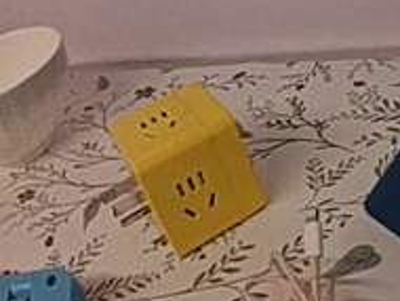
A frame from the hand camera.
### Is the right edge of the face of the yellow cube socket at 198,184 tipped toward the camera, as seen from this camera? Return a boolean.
false

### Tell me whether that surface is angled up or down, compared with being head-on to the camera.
down

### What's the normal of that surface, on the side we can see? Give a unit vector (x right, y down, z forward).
(0.35, 0.36, -0.86)

